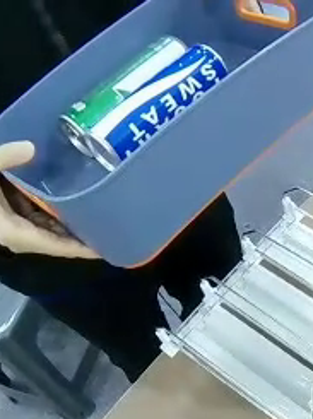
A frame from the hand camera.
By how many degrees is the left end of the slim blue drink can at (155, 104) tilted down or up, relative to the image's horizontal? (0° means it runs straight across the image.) Down by 39°.
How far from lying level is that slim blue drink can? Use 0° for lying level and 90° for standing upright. 1°.
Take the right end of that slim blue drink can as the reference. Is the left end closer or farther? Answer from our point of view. Closer.
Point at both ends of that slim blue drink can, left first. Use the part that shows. (94, 155) and (219, 55)
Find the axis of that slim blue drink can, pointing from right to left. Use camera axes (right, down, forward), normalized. [-0.71, 0.66, -0.26]
